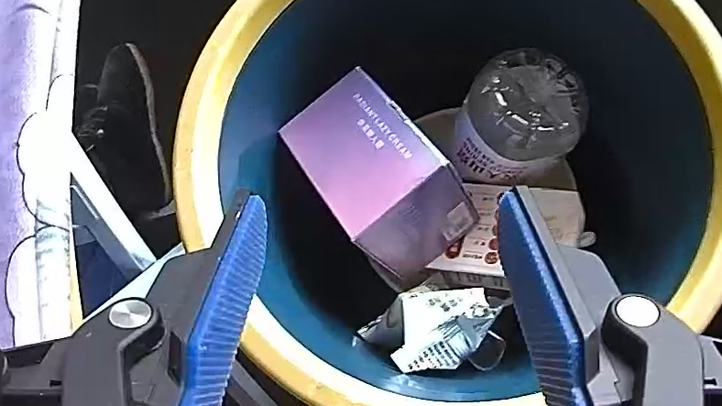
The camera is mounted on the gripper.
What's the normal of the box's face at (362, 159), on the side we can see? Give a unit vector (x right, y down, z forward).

[-0.34, -0.33, -0.88]

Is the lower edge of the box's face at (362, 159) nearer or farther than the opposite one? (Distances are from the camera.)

Nearer.

